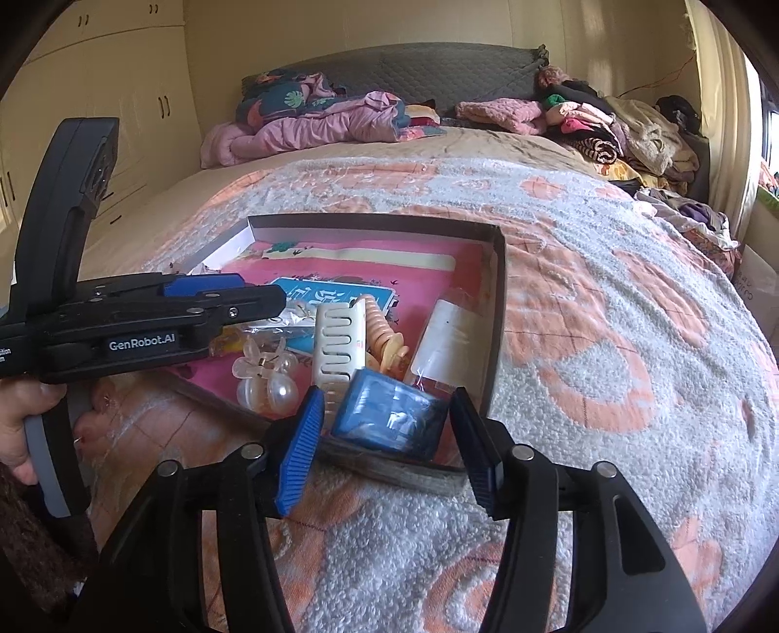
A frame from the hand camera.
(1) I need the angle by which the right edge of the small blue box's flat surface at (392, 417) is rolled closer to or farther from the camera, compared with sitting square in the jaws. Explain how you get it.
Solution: Normal (right, down, forward): (0.28, -0.46, -0.84)
Line between the fingertips: (1.00, 0.00, 0.01)
Result: 16 deg farther
